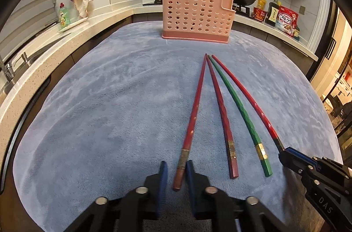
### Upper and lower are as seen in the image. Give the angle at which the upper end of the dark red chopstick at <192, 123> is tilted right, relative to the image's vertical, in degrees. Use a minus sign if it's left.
13

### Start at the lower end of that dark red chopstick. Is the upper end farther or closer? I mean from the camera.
Farther

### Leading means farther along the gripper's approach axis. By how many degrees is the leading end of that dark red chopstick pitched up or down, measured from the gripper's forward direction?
Up by 42°

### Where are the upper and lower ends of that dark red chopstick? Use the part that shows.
<206, 54> and <175, 191>

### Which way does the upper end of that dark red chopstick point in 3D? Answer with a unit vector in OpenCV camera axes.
[0.24, -0.76, 0.60]

